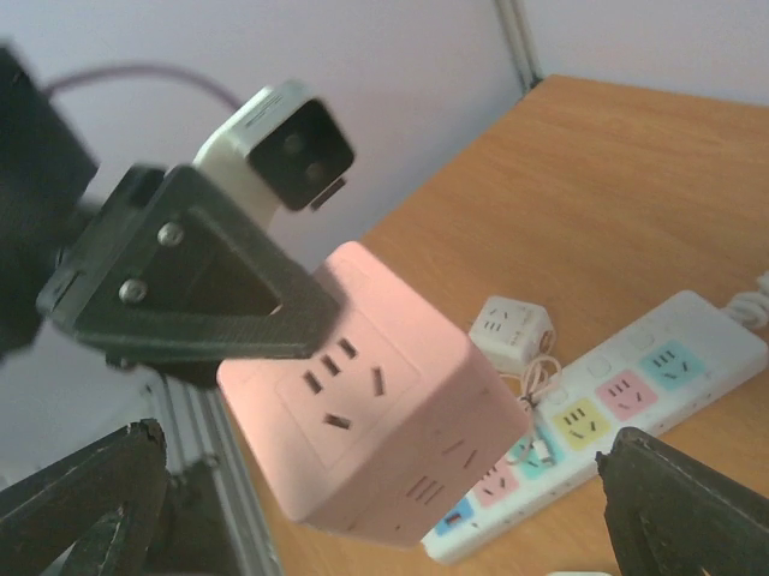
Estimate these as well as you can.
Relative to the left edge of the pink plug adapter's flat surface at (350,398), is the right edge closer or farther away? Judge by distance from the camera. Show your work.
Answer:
Normal (right, down, forward): x=-0.48, y=-0.48, z=-0.73
Result: closer
